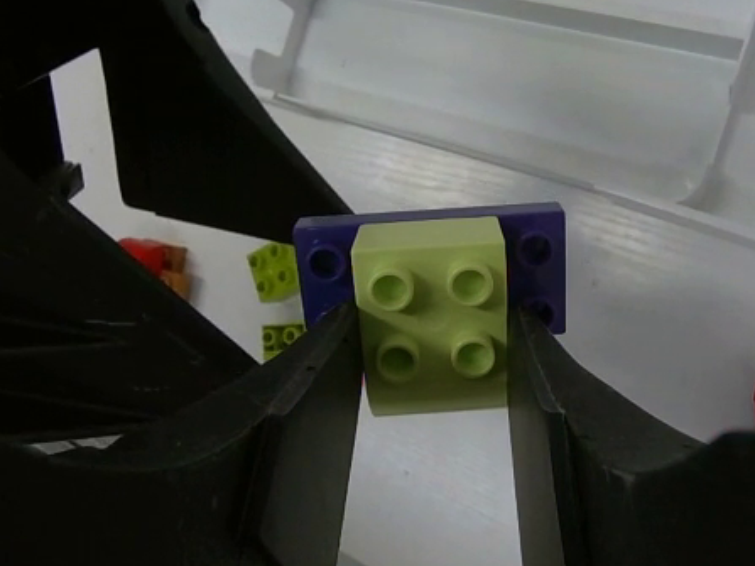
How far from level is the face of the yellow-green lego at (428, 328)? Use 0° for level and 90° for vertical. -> 34 degrees
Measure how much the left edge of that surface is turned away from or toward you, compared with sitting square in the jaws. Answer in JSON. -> {"direction": "toward", "degrees": 3}
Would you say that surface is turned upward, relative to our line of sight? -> no
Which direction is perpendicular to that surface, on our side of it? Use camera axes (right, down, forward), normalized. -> (-0.07, 0.39, -0.92)
